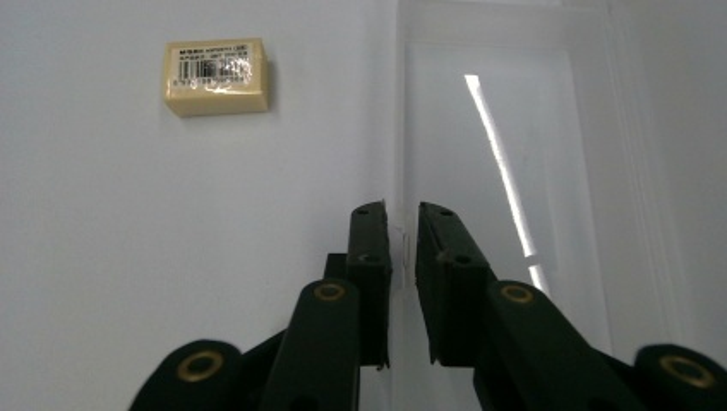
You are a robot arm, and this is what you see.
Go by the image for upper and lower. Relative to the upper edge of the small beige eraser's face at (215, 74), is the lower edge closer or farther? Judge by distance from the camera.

closer

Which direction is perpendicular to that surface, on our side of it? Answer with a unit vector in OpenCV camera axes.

x=0.04, y=-0.20, z=-0.98

